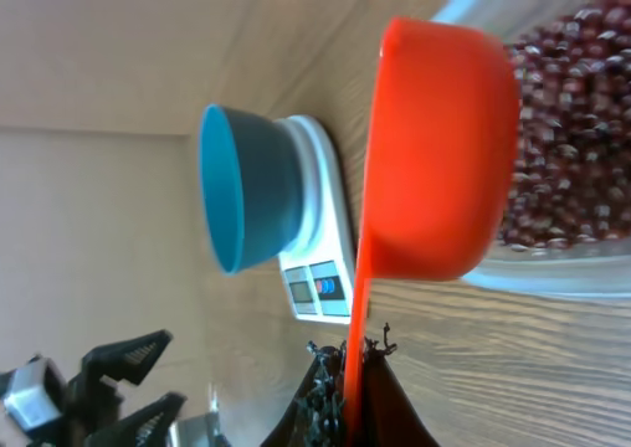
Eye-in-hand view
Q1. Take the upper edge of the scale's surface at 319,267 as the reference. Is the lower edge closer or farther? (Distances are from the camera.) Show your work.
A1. Normal (right, down, forward): (-0.87, 0.20, -0.45)
Result: farther

